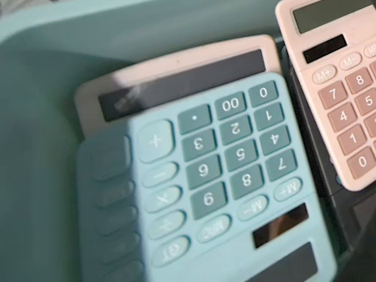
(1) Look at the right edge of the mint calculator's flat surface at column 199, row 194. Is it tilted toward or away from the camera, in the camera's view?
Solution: toward
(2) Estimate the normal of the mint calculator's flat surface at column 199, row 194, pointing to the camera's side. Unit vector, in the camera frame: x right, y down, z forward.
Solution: [-0.23, -0.15, -0.96]
